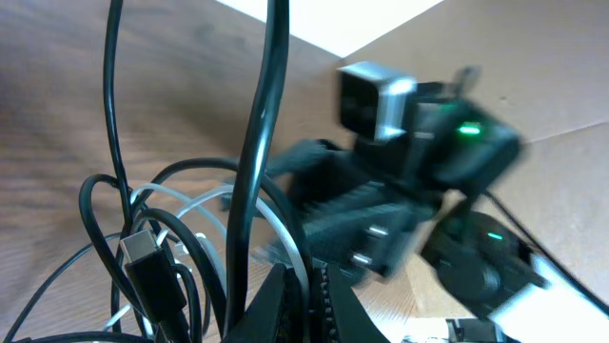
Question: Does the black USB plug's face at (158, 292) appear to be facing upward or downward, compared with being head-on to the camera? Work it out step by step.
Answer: Normal (right, down, forward): x=0.50, y=0.12, z=-0.86
Result: Downward

